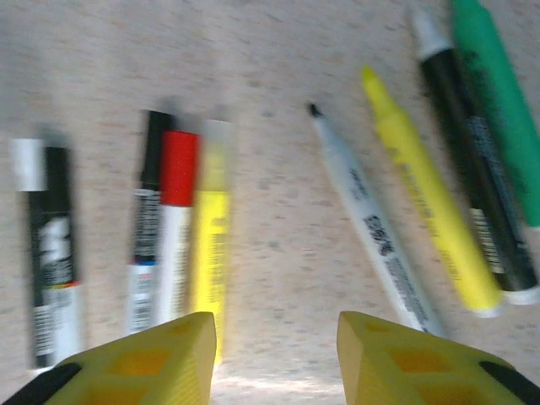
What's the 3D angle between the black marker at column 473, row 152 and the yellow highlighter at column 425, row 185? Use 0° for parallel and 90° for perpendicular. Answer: 8°
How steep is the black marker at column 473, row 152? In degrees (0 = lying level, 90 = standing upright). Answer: 1°
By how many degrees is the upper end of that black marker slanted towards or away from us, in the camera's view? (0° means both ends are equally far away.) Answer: 0°
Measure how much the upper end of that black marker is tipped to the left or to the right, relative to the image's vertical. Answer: Left by 20°
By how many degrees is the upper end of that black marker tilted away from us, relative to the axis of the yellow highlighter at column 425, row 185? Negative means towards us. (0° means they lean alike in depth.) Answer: 1
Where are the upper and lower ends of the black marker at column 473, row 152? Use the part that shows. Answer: column 419, row 7 and column 528, row 304
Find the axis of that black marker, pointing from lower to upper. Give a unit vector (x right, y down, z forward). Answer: [-0.32, -0.95, 0.05]
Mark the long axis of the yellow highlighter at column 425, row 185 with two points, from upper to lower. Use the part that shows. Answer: column 362, row 68 and column 494, row 316
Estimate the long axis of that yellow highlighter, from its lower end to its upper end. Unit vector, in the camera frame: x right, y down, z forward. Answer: [-0.43, -0.90, 0.10]
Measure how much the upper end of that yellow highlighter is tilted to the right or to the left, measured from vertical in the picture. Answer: Left by 28°
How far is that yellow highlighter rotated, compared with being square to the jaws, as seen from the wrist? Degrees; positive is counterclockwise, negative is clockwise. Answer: 29
